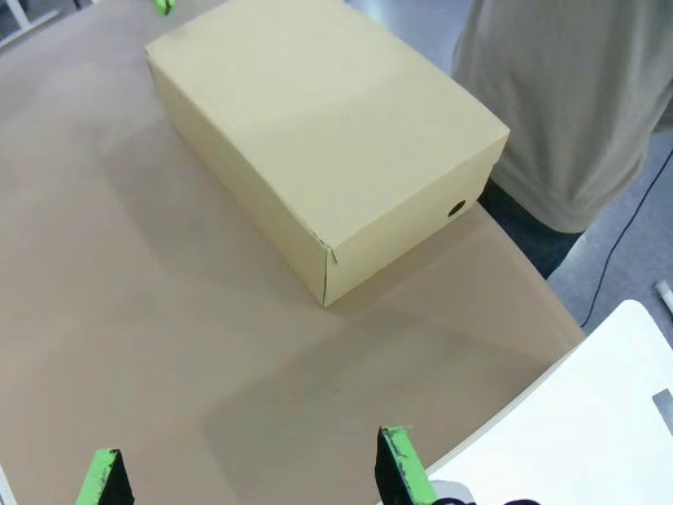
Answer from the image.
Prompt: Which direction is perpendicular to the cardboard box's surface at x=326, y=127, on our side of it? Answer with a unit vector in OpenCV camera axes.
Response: (0.02, -0.46, -0.89)

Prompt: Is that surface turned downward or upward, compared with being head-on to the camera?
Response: Up

